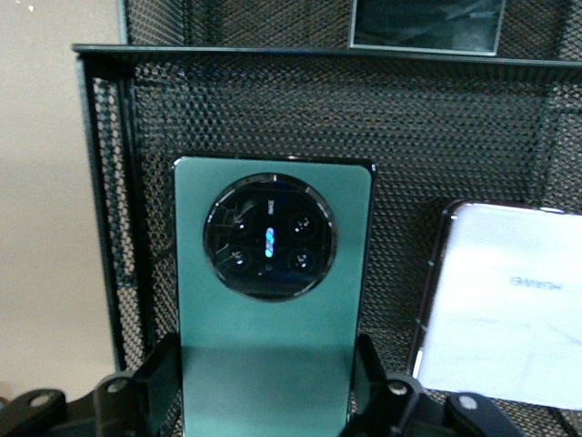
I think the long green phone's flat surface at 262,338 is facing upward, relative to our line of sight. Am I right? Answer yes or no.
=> No
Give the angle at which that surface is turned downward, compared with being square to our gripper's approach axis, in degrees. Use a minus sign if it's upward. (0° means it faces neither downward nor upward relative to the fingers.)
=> 7
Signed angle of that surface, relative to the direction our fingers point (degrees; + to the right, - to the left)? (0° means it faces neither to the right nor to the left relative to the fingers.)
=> 0
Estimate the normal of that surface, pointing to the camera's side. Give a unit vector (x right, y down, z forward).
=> x=0.00, y=0.24, z=-0.97
